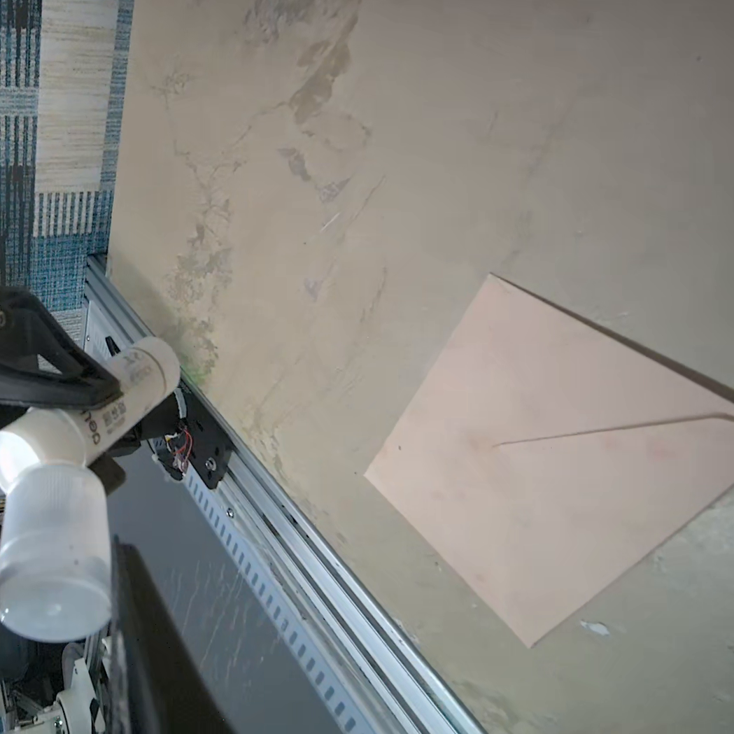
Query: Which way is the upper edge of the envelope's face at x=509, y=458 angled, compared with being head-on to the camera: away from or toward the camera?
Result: Toward the camera
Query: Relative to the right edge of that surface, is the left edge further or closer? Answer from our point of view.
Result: Further
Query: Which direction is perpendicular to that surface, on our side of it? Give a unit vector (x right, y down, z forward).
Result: (-0.64, 0.18, -0.75)
